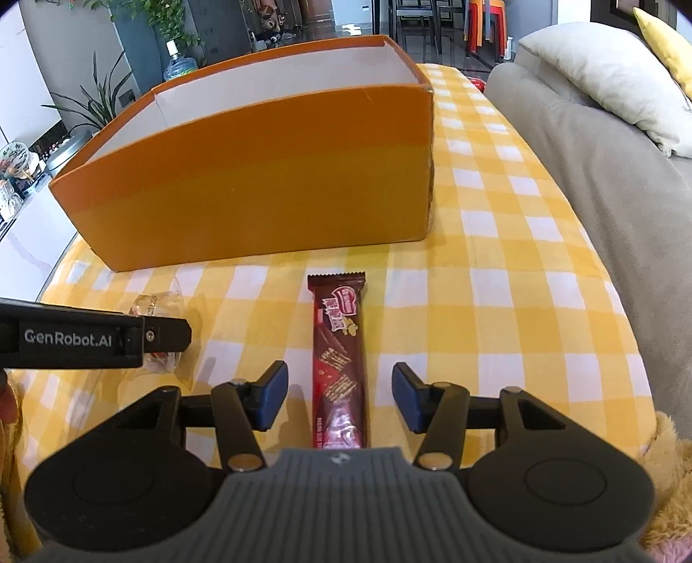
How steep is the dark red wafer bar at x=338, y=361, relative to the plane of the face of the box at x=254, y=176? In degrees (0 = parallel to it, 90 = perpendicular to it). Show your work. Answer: Ends: upper x=335, y=273; lower x=342, y=449
Axis, lower to upper (right, down, forward): [-0.04, -0.78, 0.63]
Other normal: [0.00, 0.77, -0.63]
Result: 87 degrees.
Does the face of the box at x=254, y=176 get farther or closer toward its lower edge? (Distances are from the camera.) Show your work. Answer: Normal (right, down, forward): [0.00, 0.77, -0.63]
Result: Farther.
